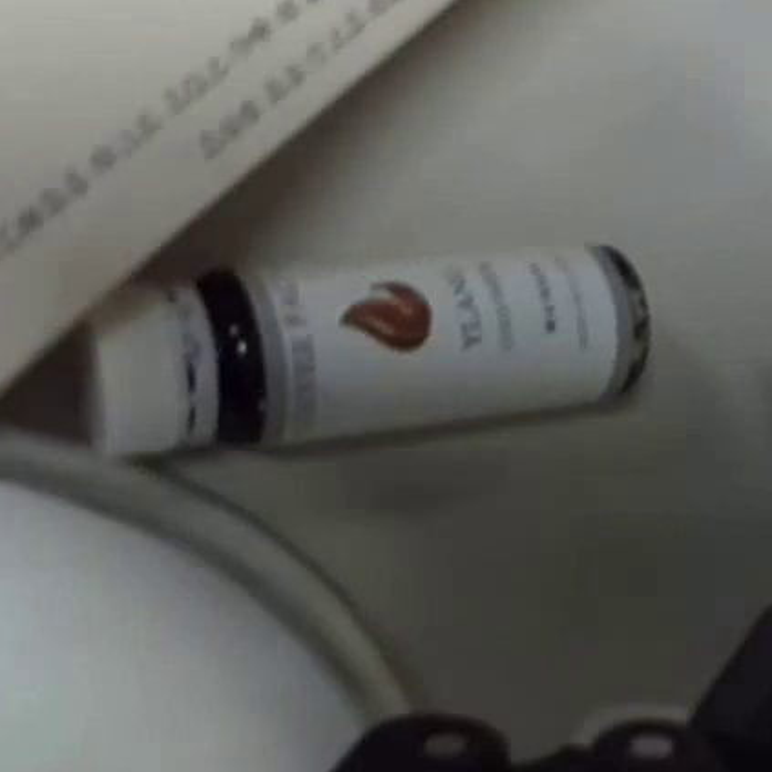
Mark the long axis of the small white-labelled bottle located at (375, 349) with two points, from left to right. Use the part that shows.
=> (78, 382) and (649, 320)
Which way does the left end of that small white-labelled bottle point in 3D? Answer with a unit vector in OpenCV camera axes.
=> (-0.94, 0.13, -0.33)
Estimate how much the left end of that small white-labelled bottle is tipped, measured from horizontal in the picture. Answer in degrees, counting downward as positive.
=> 6
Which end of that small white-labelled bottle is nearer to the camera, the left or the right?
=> Left.
